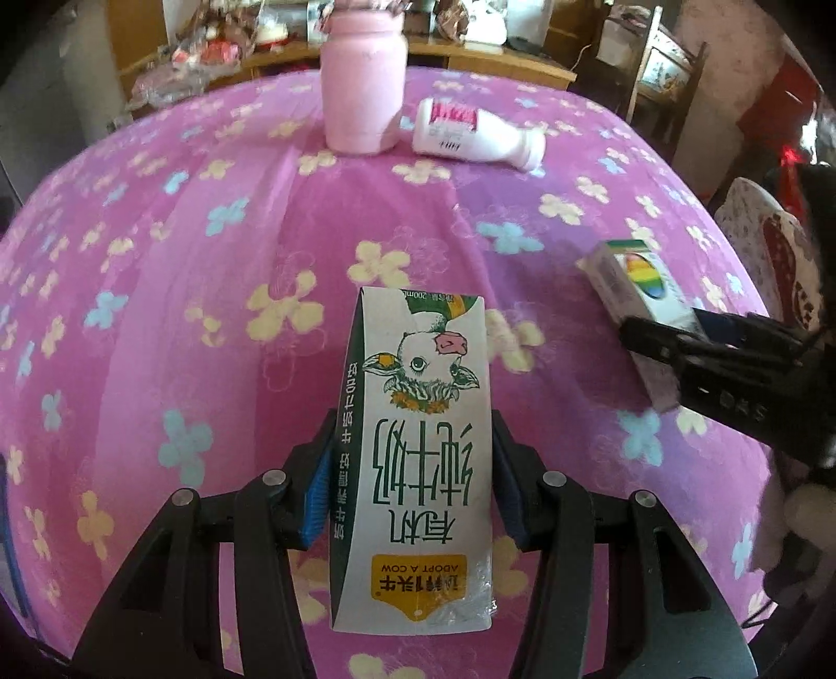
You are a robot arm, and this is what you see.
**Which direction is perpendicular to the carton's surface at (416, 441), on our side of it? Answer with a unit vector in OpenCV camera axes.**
[0.12, -0.45, -0.89]

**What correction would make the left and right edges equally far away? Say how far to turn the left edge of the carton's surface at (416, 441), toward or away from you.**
turn it 6 degrees away from me

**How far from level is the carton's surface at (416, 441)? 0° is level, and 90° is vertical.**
3 degrees

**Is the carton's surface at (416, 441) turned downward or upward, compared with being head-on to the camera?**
upward

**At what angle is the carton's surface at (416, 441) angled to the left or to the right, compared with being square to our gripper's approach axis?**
7 degrees to the right

